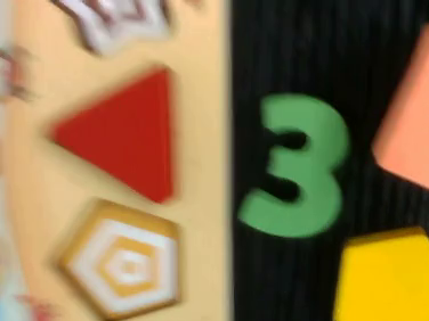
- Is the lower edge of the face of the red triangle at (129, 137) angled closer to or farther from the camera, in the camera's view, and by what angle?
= 2 deg closer to the camera
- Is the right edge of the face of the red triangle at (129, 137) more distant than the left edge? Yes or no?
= No
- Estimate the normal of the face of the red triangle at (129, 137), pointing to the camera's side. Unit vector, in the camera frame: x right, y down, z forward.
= [-0.16, -0.01, -0.99]
